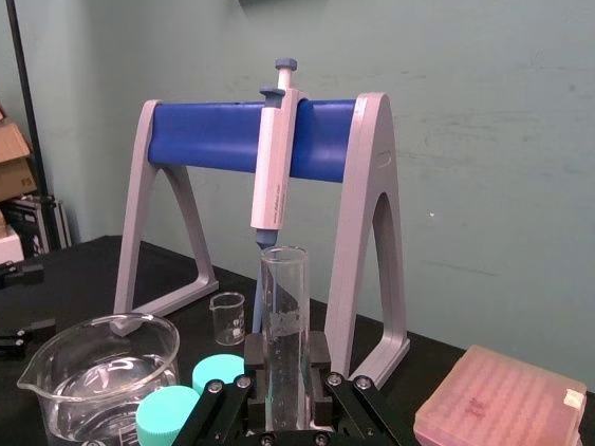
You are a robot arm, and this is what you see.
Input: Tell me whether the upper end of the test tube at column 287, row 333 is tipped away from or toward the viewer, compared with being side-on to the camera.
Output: Toward
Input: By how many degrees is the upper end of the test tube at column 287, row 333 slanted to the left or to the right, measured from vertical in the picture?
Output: 2° left
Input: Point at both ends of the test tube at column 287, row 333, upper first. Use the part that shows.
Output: column 283, row 247 and column 290, row 430
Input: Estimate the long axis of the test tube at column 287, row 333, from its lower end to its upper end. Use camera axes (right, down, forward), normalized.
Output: [-0.03, -0.99, -0.13]
